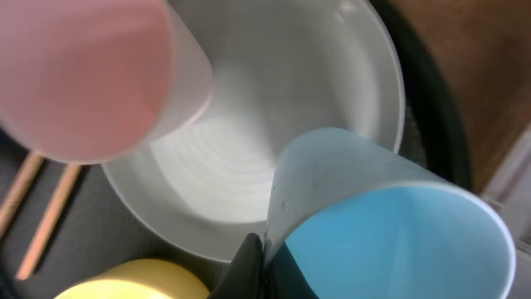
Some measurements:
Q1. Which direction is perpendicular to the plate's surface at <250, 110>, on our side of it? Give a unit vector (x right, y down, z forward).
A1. [-0.06, 0.13, -0.99]

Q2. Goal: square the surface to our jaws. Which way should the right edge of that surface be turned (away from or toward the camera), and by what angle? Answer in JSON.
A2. {"turn": "away", "degrees": 4}

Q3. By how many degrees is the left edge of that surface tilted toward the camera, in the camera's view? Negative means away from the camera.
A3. -7

